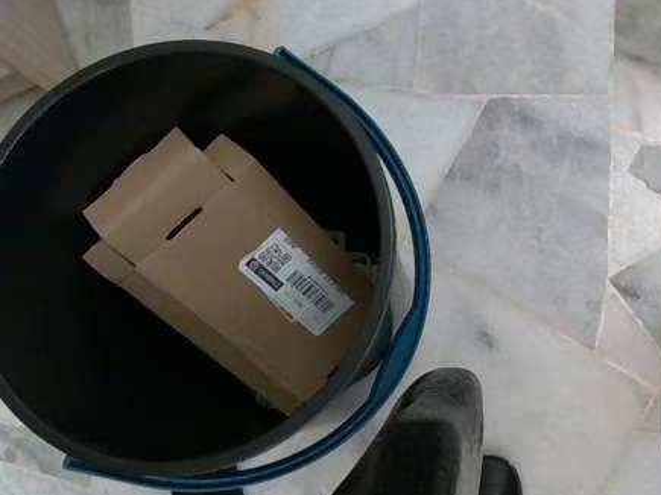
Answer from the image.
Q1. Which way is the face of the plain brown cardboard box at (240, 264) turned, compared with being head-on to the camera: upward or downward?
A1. downward

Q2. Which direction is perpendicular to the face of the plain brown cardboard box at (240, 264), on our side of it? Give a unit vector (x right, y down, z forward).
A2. [0.23, 0.20, -0.95]

